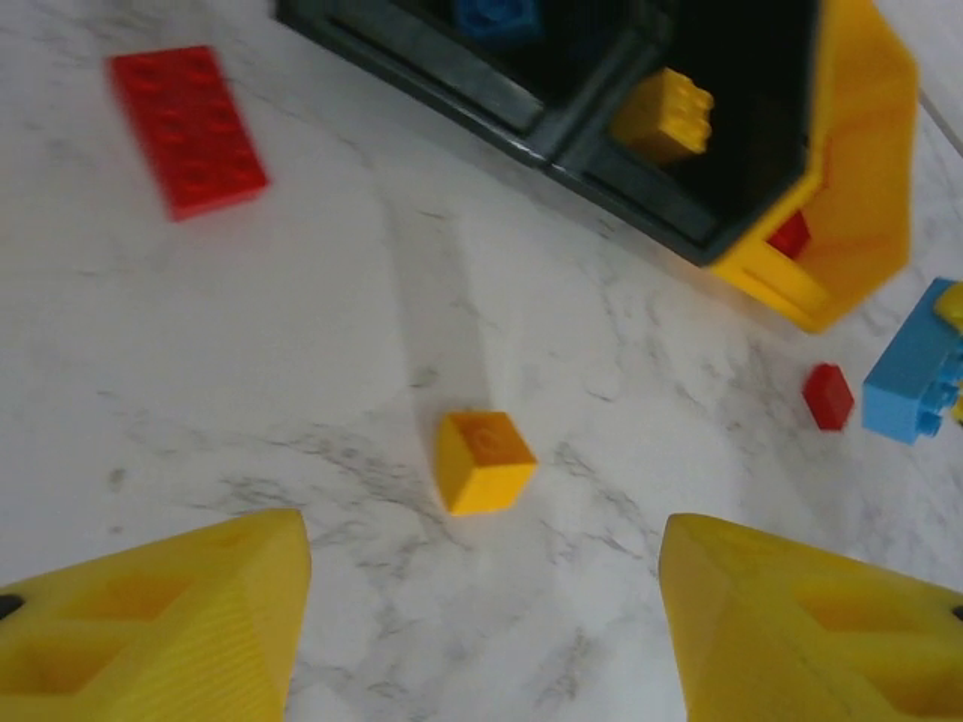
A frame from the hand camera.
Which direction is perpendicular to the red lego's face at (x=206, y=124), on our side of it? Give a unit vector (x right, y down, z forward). [0.52, -0.03, -0.86]
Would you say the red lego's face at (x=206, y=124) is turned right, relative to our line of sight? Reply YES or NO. YES
